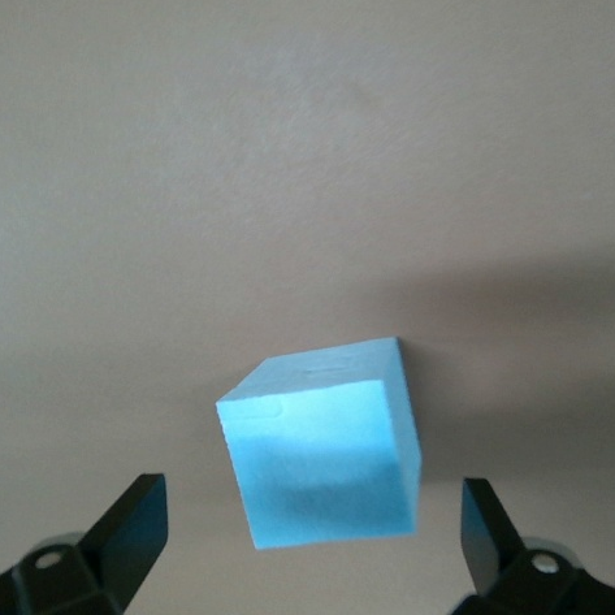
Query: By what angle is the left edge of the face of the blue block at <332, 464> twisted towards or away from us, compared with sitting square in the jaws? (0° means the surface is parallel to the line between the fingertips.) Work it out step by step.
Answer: Normal (right, down, forward): x=-0.24, y=0.14, z=-0.96
Line between the fingertips: x=1.00, y=-0.01, z=-0.08
Result: 9 degrees away
